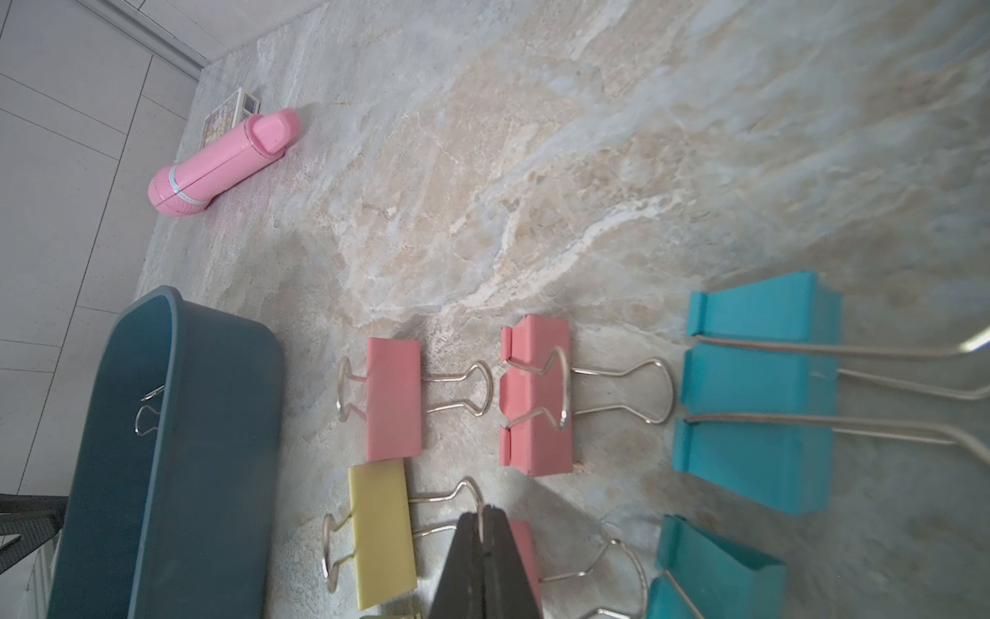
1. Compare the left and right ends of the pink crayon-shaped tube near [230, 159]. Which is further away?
the left end
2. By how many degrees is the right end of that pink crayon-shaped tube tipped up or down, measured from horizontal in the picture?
up by 34°
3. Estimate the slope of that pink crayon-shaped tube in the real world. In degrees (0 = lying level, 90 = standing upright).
3°
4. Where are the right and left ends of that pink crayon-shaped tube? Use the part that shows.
[297, 115] and [157, 209]
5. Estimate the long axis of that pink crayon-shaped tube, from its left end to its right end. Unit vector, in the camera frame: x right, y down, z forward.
(0.89, -0.12, -0.44)
